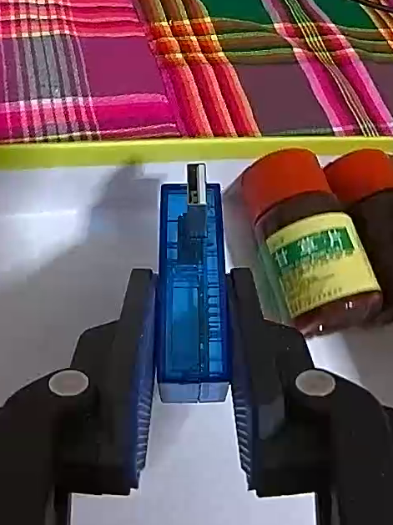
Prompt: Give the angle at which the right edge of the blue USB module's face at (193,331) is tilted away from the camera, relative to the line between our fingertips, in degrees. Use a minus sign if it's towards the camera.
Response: -6

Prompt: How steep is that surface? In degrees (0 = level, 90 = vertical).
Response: 21 degrees.

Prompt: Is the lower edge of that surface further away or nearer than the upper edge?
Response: Nearer.

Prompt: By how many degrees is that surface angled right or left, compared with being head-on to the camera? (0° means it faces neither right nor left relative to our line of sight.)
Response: Left by 5 degrees.

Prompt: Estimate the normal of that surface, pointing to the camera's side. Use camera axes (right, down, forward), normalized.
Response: [-0.07, -0.45, -0.89]

